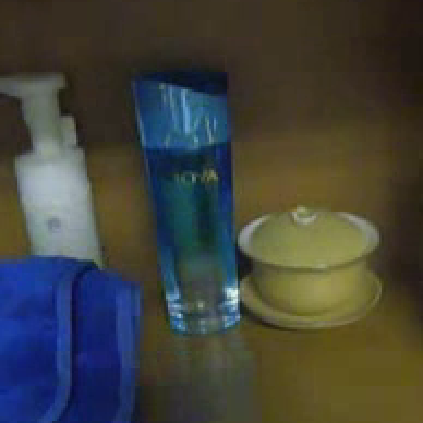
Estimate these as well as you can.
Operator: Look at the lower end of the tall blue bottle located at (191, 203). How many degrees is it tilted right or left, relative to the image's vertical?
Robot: Right by 6 degrees
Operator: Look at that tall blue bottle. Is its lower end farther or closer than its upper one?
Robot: Farther
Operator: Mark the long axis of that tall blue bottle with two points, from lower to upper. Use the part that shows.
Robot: (207, 334) and (178, 71)
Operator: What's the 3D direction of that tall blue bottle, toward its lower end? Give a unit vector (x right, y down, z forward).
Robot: x=0.08, y=0.89, z=0.46
